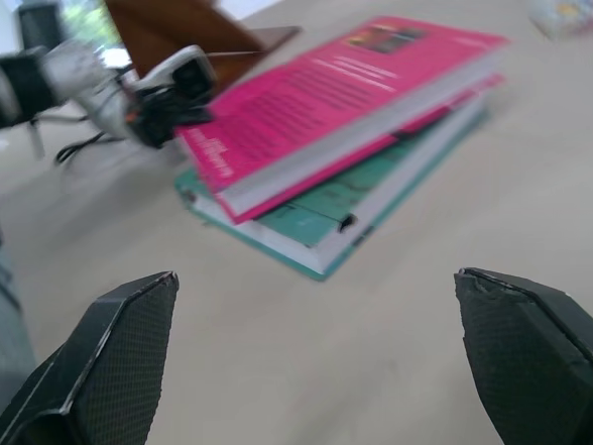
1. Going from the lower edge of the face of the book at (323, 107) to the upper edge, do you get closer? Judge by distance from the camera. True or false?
false
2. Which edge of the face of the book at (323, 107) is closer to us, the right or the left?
right
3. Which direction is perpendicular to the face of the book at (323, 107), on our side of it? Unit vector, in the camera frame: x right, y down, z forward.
x=-0.26, y=-0.72, z=-0.65
